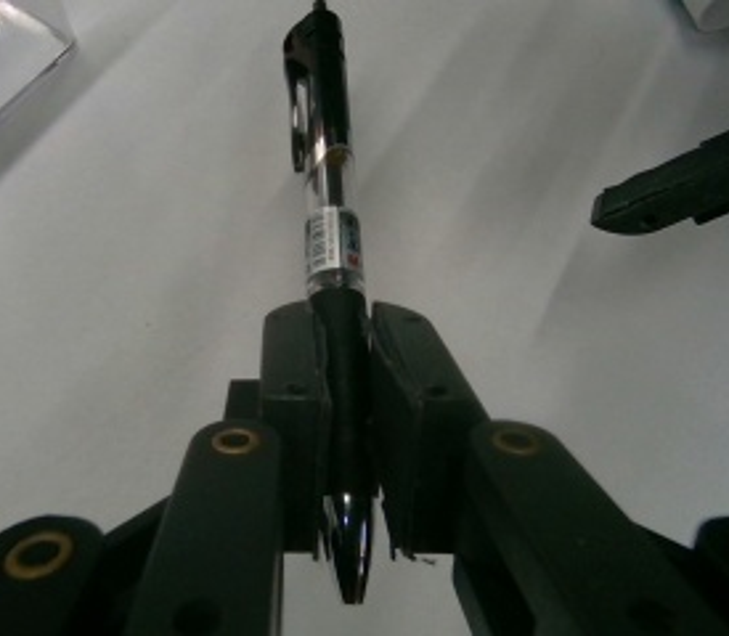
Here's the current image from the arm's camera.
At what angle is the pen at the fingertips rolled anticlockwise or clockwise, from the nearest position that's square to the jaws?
anticlockwise by 3°
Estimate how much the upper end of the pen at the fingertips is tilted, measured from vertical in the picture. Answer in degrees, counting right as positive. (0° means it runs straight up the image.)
-4
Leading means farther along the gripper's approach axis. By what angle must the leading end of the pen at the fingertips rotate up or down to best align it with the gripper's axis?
turn it down by 47°
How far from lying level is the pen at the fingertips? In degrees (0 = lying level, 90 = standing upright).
4°
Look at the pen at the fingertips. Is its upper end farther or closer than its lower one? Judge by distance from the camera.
farther
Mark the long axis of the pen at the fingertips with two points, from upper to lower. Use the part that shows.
[315, 4] and [359, 602]
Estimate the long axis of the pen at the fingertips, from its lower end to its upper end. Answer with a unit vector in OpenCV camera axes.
x=-0.09, y=-0.91, z=0.41
